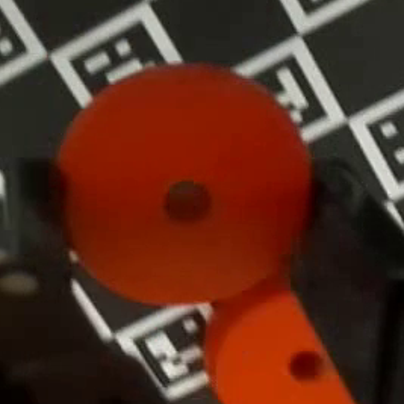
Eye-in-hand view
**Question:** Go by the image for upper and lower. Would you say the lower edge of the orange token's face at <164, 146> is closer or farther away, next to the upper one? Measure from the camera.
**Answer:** farther away

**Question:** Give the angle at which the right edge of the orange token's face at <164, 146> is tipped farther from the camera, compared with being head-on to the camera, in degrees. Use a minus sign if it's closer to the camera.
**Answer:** 8

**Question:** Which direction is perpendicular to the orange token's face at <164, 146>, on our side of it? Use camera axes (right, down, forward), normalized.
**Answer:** x=0.16, y=0.23, z=-0.96

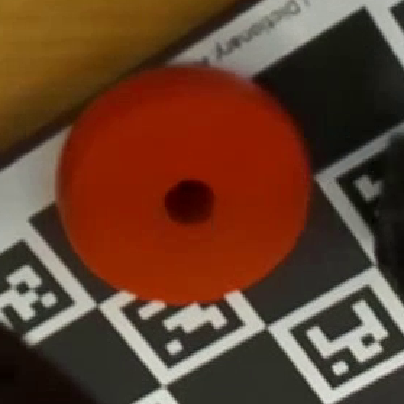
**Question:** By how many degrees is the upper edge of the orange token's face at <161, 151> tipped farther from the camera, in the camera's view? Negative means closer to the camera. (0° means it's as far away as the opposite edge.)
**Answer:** -24

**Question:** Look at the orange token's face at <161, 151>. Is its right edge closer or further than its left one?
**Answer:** further

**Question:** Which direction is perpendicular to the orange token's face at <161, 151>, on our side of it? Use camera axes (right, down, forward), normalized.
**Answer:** x=0.20, y=0.44, z=-0.88

